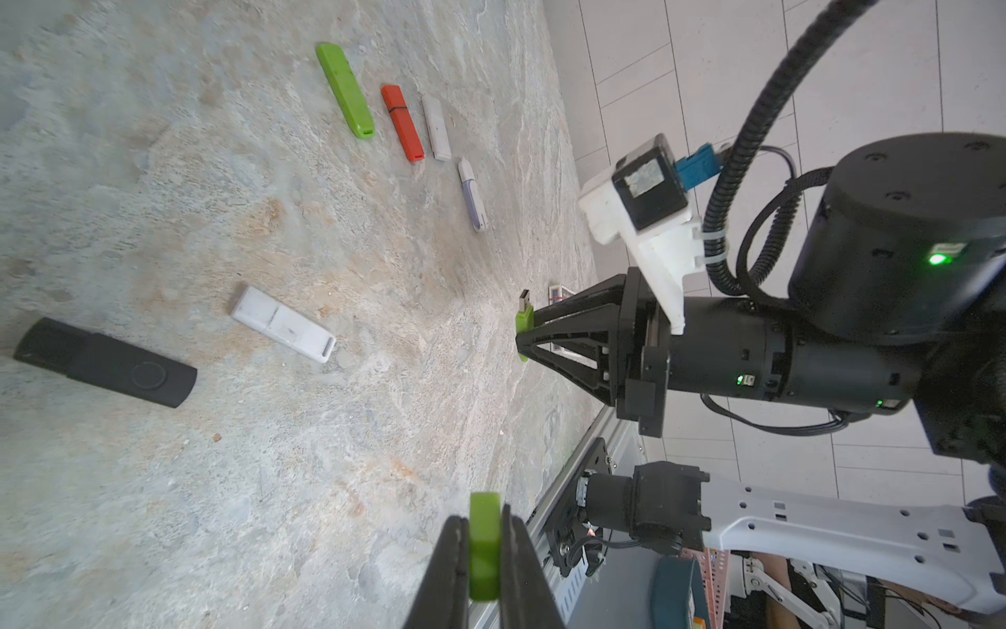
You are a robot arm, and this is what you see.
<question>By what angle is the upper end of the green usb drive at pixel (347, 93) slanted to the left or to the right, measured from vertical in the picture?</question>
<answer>To the left by 25°</answer>
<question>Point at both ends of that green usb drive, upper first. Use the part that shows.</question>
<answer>(324, 42) and (368, 138)</answer>
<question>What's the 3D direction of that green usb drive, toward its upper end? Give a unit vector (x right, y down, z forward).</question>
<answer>x=-0.37, y=-0.87, z=-0.33</answer>
